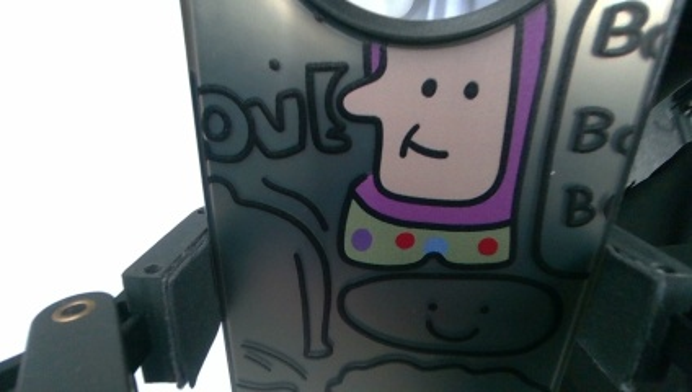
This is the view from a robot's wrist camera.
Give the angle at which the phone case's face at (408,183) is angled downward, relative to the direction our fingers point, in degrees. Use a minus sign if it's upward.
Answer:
3
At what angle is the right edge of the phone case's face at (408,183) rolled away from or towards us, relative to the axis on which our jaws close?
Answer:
6° towards us
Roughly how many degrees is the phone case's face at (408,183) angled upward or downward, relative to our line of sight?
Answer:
19° downward
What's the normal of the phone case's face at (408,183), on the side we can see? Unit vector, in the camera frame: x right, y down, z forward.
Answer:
[-0.10, 0.35, -0.93]
